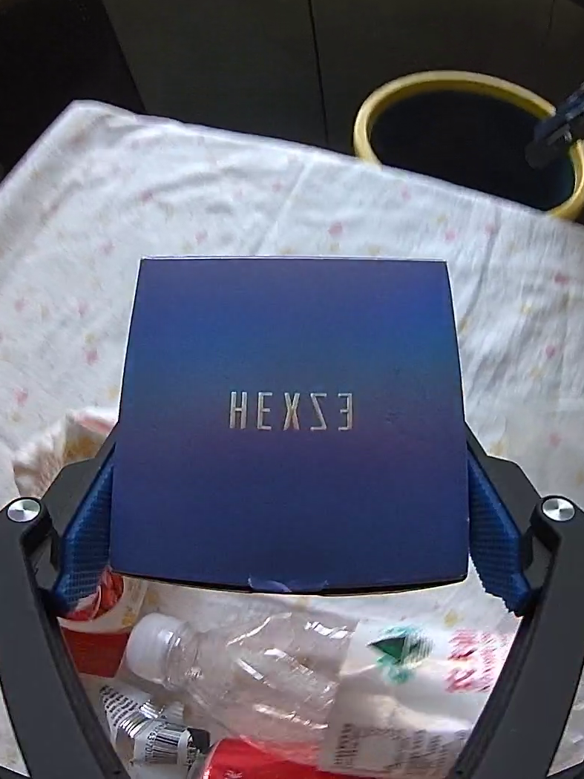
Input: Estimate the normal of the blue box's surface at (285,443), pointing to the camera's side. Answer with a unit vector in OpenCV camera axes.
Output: [-0.02, -0.23, -0.97]
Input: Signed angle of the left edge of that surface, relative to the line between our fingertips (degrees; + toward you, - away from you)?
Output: -3
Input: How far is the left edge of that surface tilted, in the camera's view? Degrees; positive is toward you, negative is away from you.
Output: -2
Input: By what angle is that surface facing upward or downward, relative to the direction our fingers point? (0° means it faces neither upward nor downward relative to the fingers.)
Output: up by 40°
